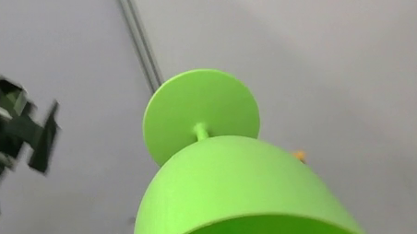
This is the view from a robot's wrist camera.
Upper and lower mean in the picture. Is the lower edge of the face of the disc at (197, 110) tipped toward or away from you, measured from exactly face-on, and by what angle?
away by 6°
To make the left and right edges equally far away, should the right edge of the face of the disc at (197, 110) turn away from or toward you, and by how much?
turn it toward me by 8°
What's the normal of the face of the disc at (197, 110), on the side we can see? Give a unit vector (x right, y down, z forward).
(0.17, 0.12, -0.98)
